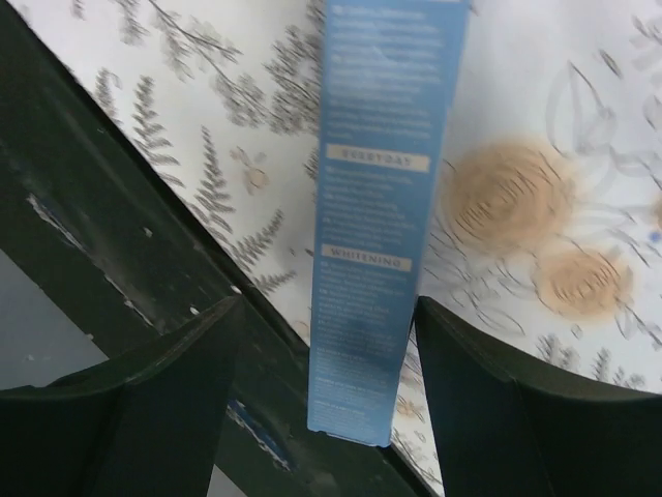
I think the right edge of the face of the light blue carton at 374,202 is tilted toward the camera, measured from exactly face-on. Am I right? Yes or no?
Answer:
Yes.
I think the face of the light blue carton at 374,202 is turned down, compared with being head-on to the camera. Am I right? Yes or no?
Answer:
Yes.
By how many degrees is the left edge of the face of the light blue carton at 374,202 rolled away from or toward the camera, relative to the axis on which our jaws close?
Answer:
16° away.
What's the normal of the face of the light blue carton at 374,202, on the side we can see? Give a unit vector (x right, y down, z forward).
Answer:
x=-0.28, y=0.43, z=-0.86
